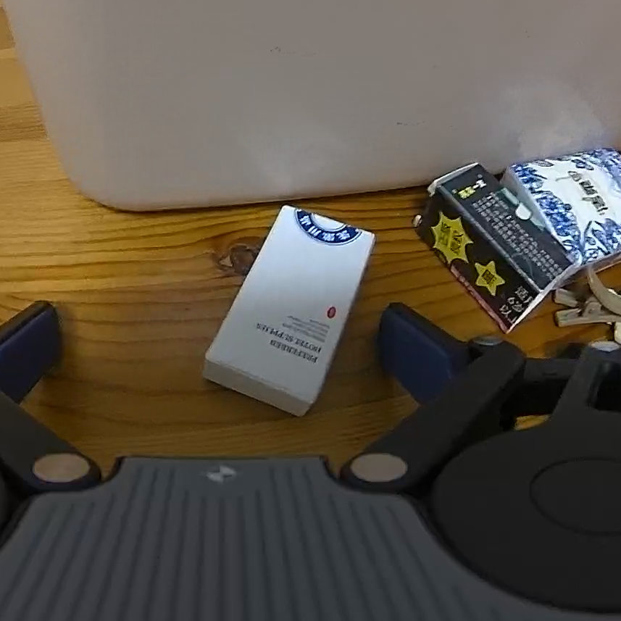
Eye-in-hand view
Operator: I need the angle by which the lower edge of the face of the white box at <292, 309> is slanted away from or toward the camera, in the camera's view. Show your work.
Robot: Normal (right, down, forward): [0.18, -0.45, -0.88]
Result: Toward by 27 degrees.
